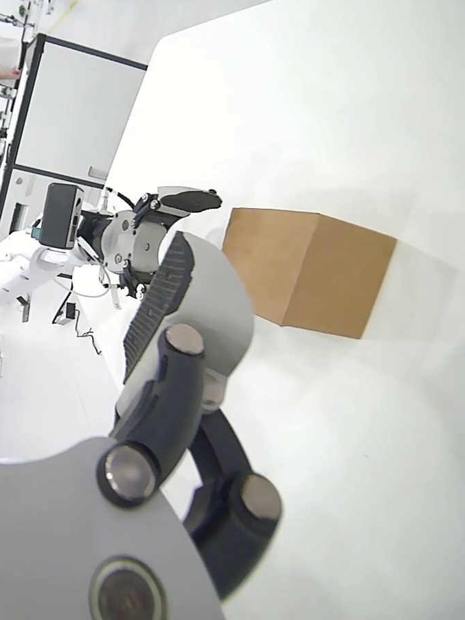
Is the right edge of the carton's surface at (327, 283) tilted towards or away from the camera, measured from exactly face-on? away
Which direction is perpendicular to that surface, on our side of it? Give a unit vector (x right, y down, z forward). (0.58, 0.33, -0.74)
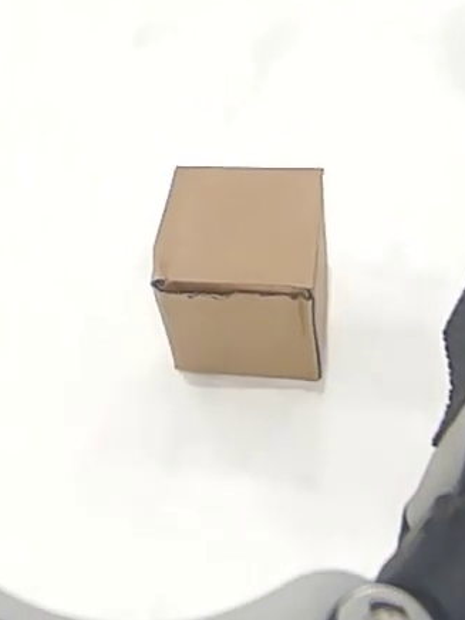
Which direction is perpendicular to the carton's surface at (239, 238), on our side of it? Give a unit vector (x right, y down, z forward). (-0.14, -0.49, -0.86)
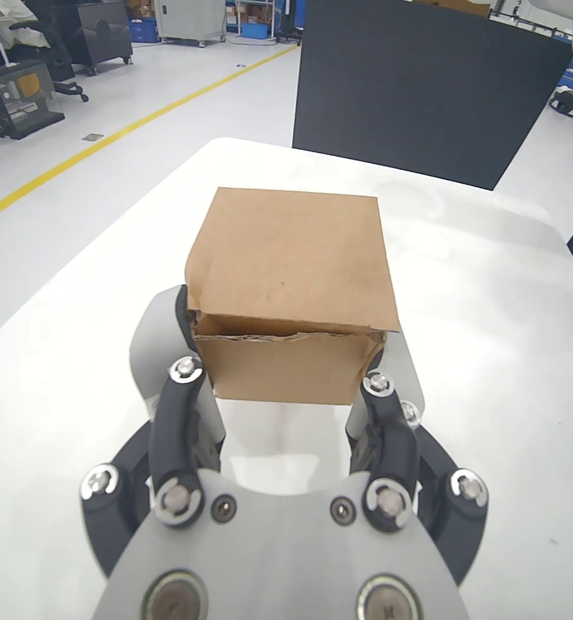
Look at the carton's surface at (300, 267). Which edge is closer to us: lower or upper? lower
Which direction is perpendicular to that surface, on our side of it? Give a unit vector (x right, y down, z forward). (0.00, -0.58, -0.81)
